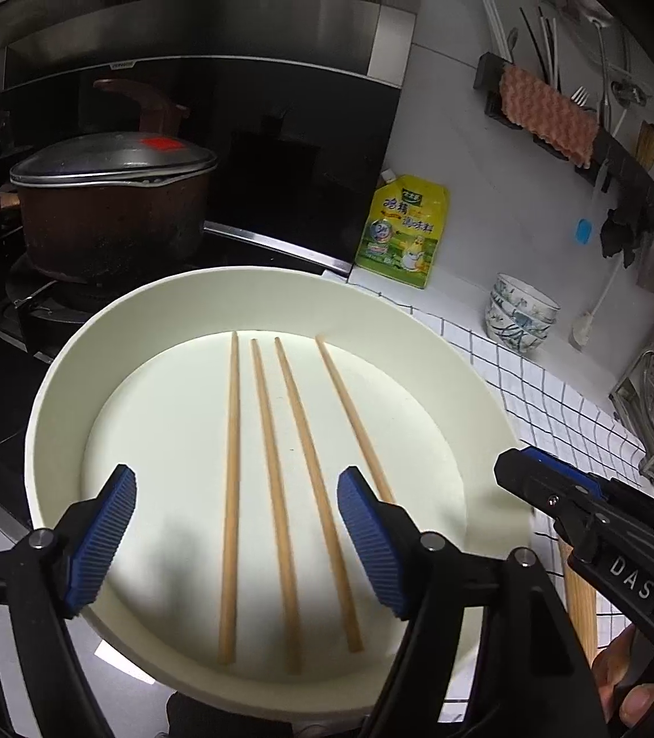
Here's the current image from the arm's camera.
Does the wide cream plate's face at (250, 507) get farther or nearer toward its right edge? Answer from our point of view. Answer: farther
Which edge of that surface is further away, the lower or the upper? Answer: upper
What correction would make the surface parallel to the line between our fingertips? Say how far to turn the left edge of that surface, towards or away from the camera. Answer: turn it away from the camera by 7°
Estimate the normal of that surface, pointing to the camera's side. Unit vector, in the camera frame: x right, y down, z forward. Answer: [0.31, -0.72, -0.62]
